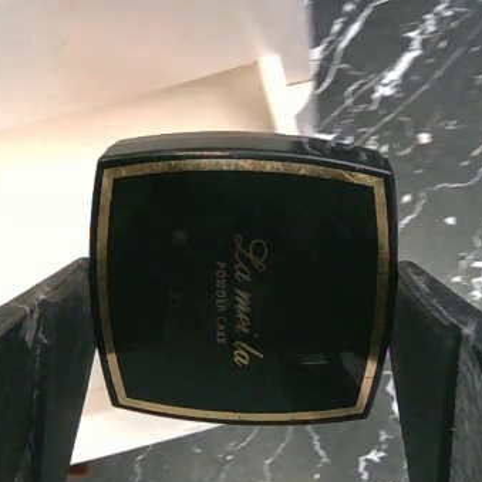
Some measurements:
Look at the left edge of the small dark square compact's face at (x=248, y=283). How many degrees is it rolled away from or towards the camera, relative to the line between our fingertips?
Away from the camera by 3 deg
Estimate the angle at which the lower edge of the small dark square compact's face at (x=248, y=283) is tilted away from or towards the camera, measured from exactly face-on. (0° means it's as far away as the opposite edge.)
Away from the camera by 18 deg
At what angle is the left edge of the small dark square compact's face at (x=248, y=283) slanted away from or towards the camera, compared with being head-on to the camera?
Away from the camera by 5 deg
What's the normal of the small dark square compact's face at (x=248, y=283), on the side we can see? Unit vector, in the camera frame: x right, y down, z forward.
x=-0.10, y=0.24, z=-0.97
